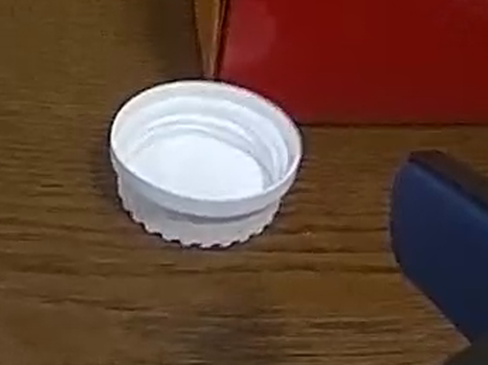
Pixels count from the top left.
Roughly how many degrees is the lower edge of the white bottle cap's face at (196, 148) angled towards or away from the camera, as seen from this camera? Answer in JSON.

{"direction": "towards", "degrees": 42}

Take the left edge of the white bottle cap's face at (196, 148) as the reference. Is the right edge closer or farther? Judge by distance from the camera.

farther

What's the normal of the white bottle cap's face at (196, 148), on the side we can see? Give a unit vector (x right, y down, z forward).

x=0.16, y=-0.65, z=-0.75

